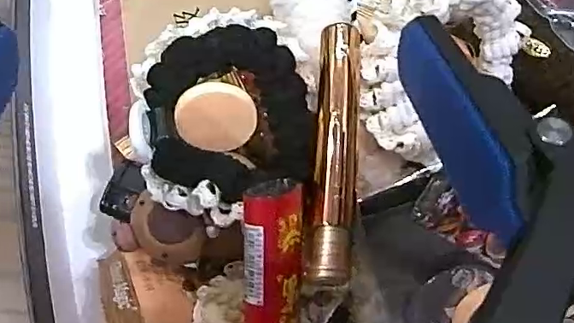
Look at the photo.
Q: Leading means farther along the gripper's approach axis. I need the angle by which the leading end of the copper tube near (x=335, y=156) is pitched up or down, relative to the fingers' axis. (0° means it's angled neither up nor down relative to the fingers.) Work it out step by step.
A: Ends: upper (x=339, y=23); lower (x=324, y=286)
Axis, lower to upper (right, down, forward): [0.08, -0.95, 0.29]
Fingers: [-0.14, -0.72, 0.68]
Result: up by 27°
